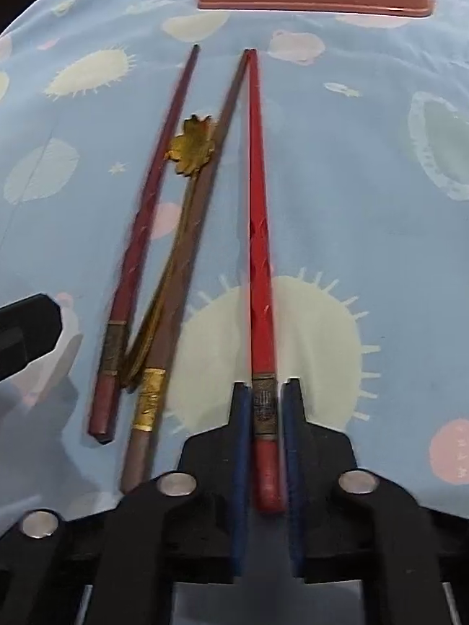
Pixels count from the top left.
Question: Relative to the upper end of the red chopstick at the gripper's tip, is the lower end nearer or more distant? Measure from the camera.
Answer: Nearer.

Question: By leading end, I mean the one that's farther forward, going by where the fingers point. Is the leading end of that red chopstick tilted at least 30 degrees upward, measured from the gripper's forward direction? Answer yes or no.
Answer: Yes.

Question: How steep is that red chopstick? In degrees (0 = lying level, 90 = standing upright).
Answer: 2 degrees.

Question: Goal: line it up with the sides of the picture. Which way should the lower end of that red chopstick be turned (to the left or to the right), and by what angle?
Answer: Turn it 2 degrees left.

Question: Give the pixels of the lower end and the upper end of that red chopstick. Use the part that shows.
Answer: (268, 513) and (253, 50)

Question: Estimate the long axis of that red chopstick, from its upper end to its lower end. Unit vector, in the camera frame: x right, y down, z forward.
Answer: (0.00, 0.85, -0.52)

